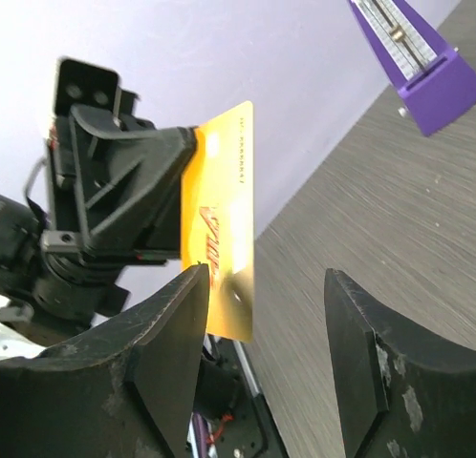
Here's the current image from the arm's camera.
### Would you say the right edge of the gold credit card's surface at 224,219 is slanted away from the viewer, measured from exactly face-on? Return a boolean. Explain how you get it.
Normal (right, down, forward): [-0.82, -0.08, -0.57]
Result: False

